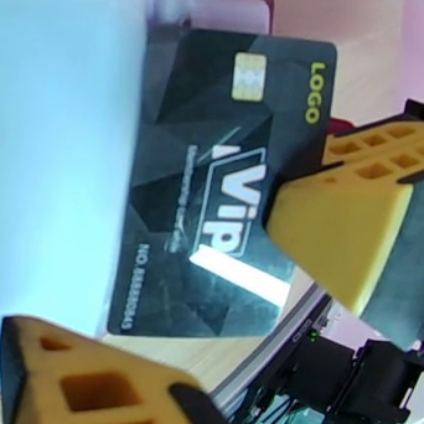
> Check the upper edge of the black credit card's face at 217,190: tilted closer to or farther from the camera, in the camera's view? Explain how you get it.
Normal (right, down, forward): [0.27, 0.38, -0.88]
Result: Closer
